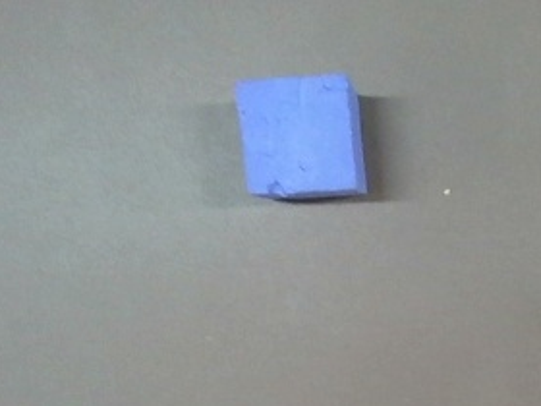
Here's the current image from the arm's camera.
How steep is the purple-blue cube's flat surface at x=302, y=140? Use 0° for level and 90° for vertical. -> 1 degree.
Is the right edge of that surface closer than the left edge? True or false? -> True.
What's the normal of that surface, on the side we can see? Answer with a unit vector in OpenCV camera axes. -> (-0.21, 0.00, -0.98)
